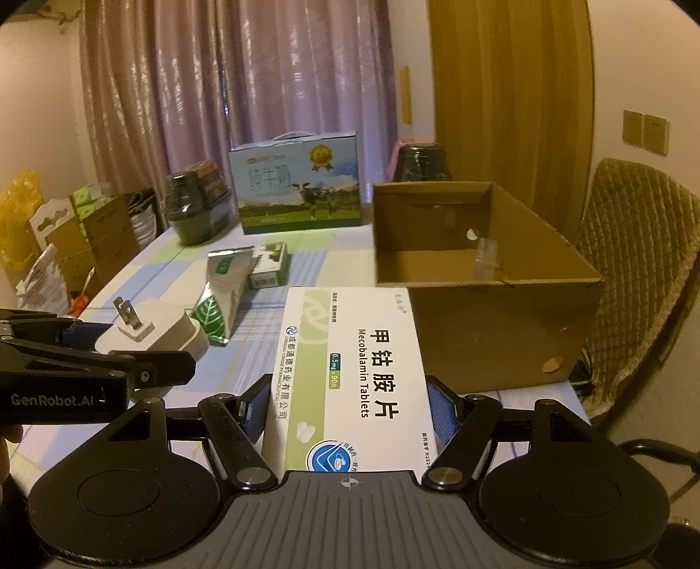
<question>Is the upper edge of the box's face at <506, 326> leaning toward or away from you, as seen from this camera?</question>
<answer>toward</answer>
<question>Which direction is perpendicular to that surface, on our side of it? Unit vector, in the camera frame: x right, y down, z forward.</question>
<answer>[-0.05, 0.51, -0.86]</answer>
